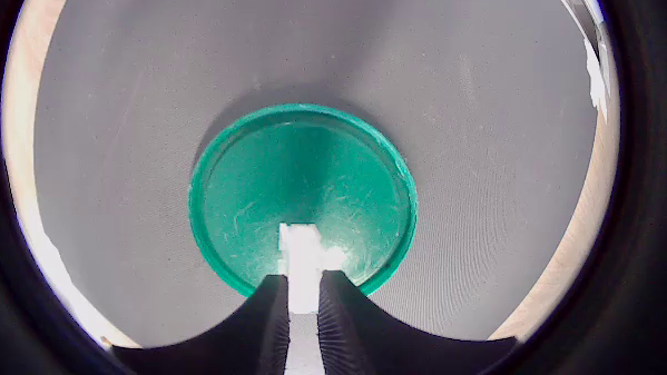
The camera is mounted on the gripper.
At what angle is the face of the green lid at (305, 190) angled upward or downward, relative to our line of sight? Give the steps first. Normal (right, down, forward): x=0.06, y=0.25, z=-0.97
Result: 15 degrees down.
